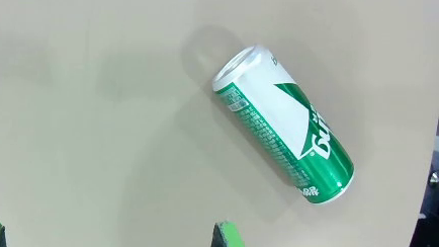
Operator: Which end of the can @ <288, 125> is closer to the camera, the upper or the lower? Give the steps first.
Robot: Ends: upper <234, 56>; lower <337, 197>
Axis, lower to upper (right, down, forward): x=-0.62, y=-0.76, z=-0.19
Result: upper
